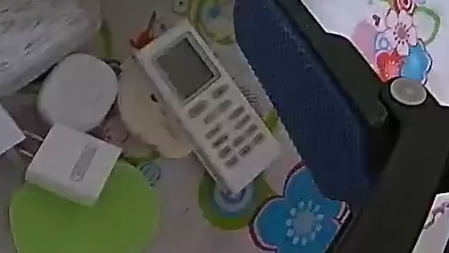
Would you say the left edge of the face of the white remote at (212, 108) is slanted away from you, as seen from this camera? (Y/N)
N
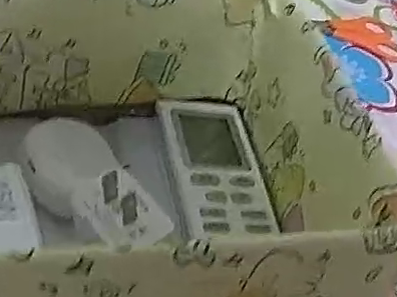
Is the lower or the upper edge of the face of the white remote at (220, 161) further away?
upper
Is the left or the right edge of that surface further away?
right
